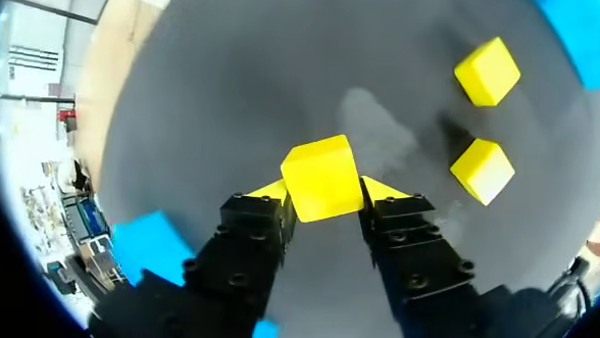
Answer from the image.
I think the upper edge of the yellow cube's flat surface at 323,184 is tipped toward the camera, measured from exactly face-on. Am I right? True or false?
true

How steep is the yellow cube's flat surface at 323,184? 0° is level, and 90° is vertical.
12 deg

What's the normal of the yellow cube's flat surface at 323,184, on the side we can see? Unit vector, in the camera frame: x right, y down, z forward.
x=-0.08, y=0.33, z=-0.94

